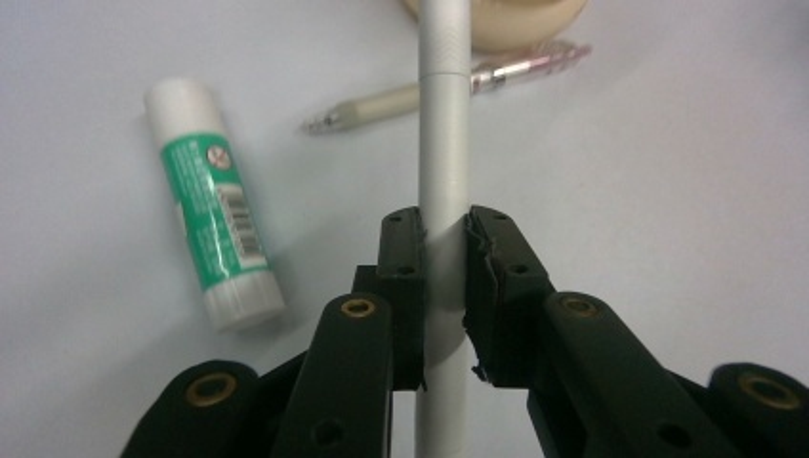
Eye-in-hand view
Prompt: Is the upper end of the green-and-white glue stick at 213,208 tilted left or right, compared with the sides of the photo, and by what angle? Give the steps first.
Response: Ends: upper 175,79; lower 248,325
Result: left by 17°

